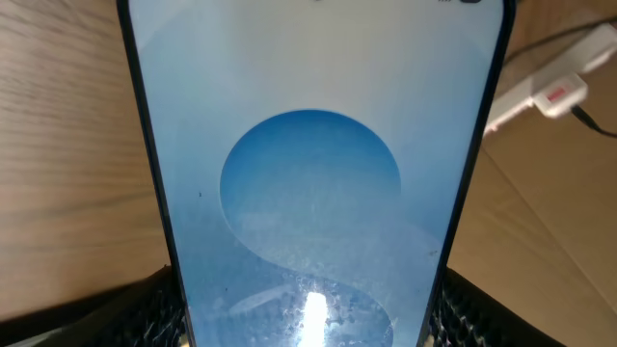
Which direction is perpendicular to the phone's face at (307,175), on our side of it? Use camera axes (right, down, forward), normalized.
(0.03, 0.39, -0.92)
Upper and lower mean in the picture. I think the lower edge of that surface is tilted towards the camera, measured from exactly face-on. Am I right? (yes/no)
no
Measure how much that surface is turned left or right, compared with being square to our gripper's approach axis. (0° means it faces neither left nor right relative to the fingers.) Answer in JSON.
{"direction": "right", "degrees": 2}
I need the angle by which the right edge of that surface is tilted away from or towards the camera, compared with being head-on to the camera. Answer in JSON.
{"direction": "away", "degrees": 2}
